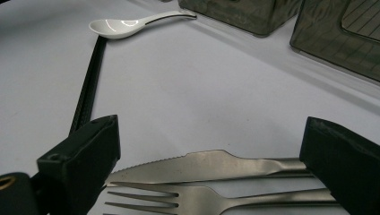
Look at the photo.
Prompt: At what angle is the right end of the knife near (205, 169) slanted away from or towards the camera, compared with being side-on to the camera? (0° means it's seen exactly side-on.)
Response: 4 degrees towards.

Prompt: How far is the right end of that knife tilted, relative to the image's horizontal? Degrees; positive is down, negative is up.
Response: -3

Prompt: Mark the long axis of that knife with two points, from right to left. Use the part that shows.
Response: (310, 164) and (106, 173)

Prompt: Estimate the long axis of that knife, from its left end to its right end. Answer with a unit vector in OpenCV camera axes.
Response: (0.99, -0.08, -0.11)

